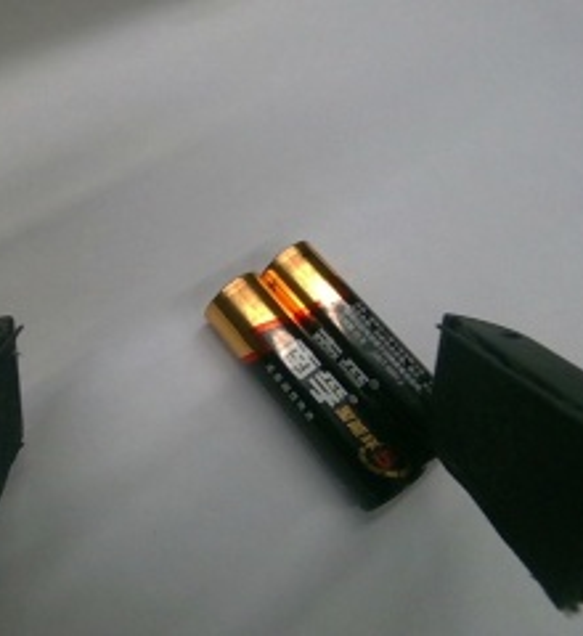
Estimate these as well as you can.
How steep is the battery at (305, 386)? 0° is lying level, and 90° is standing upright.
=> 2°
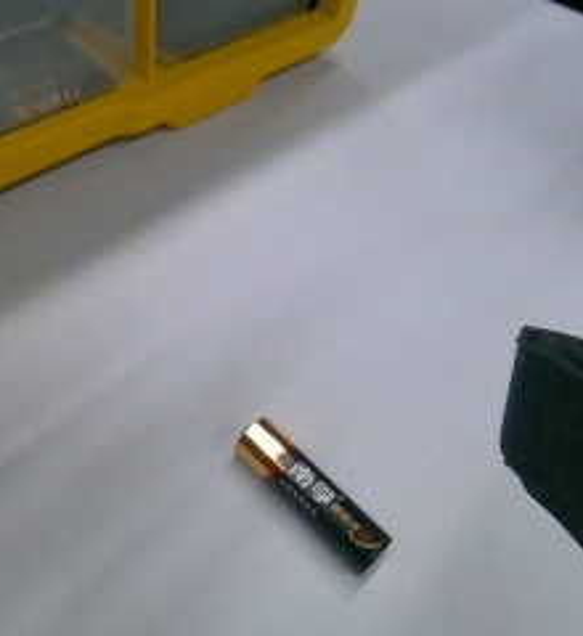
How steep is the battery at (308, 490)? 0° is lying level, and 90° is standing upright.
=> 0°
